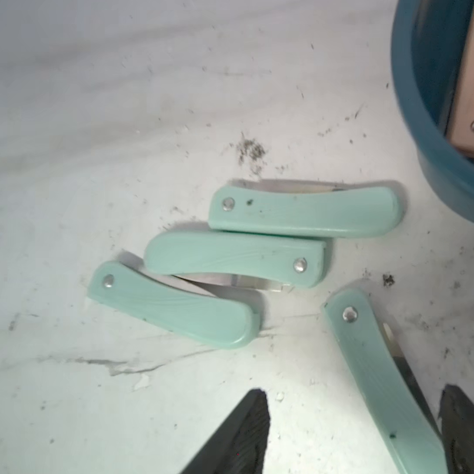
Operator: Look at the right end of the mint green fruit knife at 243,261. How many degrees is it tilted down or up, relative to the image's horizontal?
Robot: 5 degrees down
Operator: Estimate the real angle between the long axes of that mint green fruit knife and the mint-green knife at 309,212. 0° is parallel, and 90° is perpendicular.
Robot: 1 degree
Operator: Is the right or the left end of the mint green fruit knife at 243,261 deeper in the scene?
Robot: The left end
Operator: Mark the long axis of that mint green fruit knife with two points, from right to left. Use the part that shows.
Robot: 324,267 and 144,253
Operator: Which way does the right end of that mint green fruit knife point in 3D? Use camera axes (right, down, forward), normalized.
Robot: [0.86, 0.05, -0.51]
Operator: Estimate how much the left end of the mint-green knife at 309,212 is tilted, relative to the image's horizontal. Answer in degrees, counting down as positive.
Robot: -3
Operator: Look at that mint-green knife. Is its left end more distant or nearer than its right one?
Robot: More distant
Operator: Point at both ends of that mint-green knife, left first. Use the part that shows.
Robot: 207,207 and 402,216
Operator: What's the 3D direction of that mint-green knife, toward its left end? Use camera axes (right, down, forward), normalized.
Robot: [-0.86, -0.05, 0.50]
